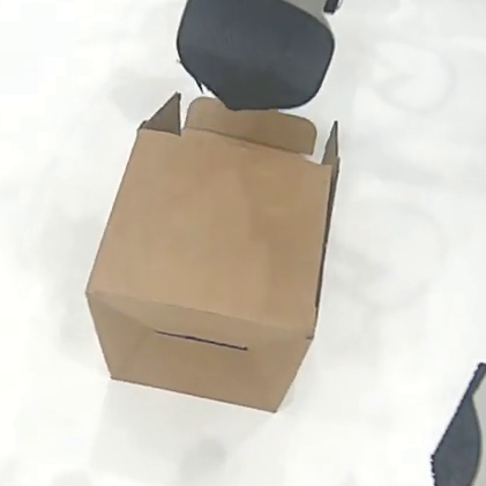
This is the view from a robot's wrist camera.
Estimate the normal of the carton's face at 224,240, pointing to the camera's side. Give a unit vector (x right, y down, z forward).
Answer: [0.11, -0.56, -0.82]
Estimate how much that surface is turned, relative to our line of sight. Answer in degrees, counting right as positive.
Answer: 6
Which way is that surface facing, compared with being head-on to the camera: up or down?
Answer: up
